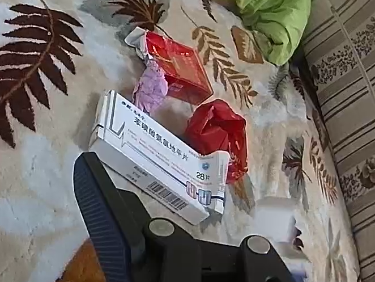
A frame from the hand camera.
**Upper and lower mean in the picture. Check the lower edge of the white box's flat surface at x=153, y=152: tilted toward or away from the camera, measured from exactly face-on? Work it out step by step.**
Normal (right, down, forward): x=0.74, y=-0.47, z=-0.48
Result: Toward the camera

